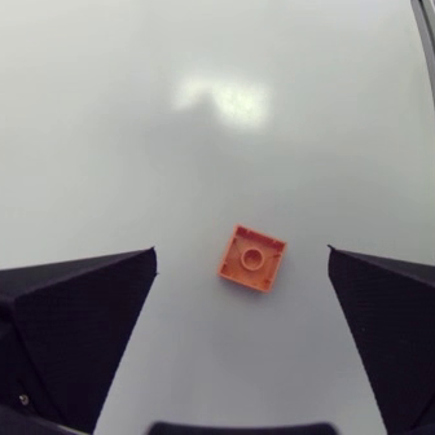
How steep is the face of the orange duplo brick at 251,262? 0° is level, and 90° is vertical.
9 deg
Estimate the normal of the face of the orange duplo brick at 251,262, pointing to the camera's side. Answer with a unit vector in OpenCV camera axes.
[-0.15, -0.20, -0.97]
